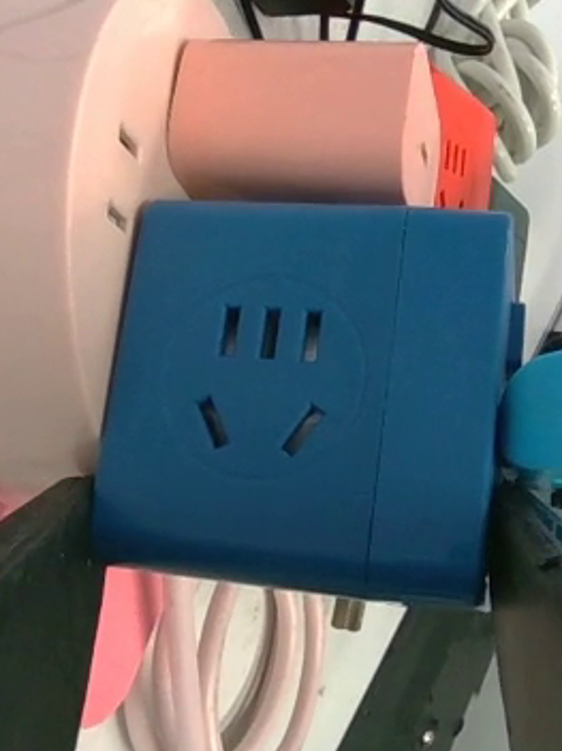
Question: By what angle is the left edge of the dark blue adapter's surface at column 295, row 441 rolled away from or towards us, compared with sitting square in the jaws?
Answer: Away from us by 8°.

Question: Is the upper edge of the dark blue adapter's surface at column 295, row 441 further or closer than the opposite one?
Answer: Further.

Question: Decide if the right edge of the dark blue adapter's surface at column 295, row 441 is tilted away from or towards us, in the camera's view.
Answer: Towards us.

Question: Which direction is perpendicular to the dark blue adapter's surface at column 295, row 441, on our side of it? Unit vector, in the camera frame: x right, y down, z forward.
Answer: (-0.19, -0.25, -0.95)

